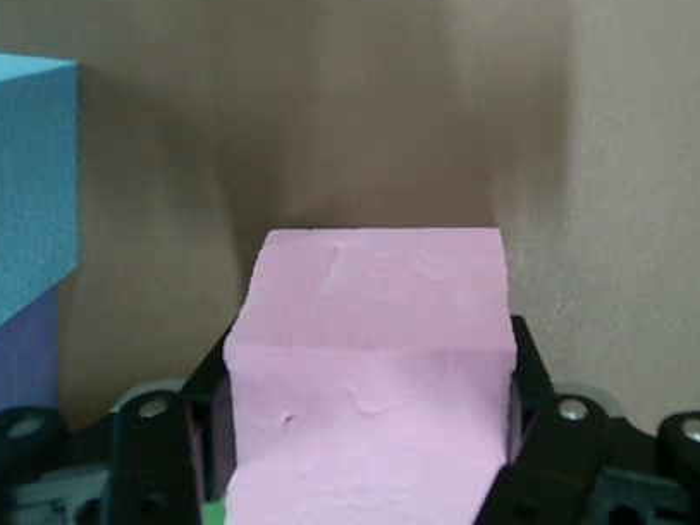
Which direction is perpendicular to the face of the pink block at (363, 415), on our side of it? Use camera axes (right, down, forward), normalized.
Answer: (-0.11, 0.39, -0.92)
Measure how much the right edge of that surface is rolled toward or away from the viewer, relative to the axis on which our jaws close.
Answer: 0 deg
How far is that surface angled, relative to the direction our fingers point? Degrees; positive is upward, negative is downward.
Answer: -6
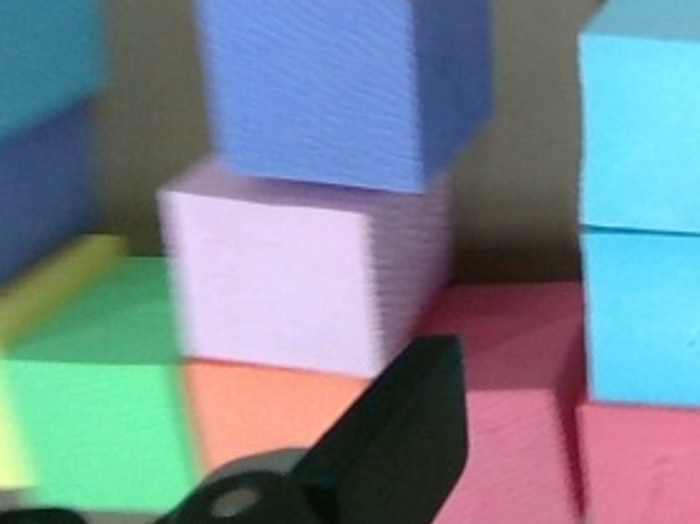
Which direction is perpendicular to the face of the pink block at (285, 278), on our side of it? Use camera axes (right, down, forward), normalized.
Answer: (-0.44, 0.49, -0.75)
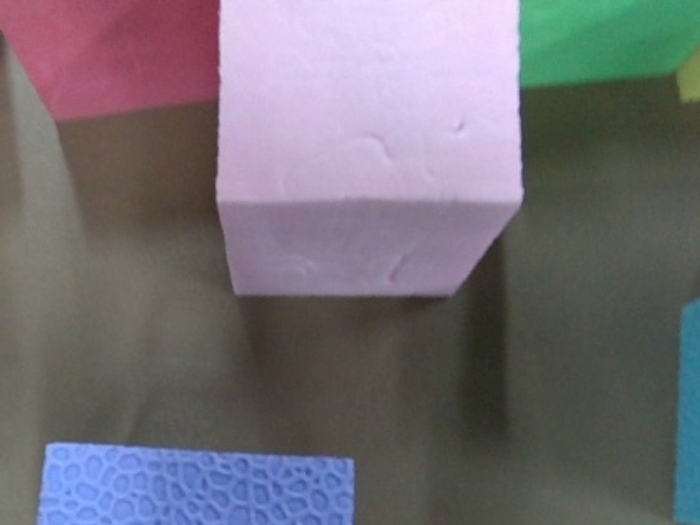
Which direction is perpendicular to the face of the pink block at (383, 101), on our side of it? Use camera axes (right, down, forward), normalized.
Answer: (0.11, -0.33, -0.94)
